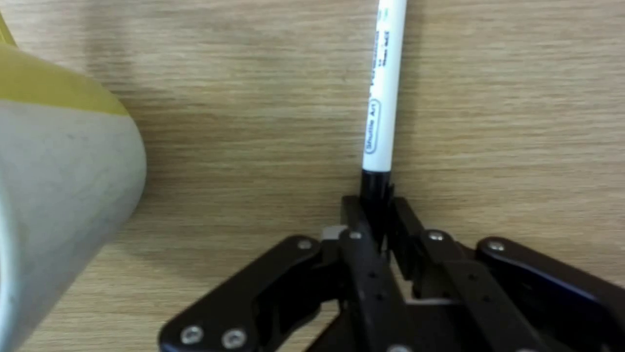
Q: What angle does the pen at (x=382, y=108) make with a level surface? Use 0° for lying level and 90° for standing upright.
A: 2°
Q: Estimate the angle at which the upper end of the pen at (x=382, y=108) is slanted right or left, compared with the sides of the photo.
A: 4° right
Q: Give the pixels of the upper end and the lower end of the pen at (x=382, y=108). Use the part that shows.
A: (x=390, y=0) and (x=374, y=205)
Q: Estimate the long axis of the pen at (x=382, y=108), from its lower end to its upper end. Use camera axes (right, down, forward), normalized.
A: [0.05, -0.98, -0.17]
